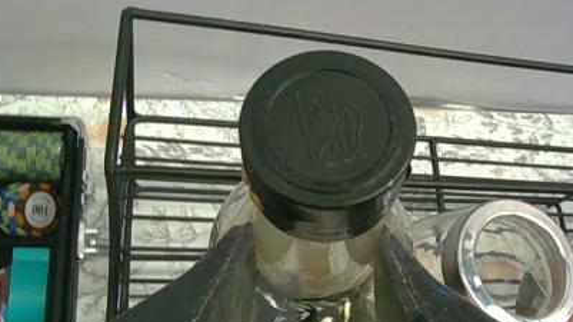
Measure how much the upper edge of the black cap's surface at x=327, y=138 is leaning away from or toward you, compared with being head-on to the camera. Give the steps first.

Normal (right, down, forward): (-0.03, -0.43, -0.90)
Result: 28° away.

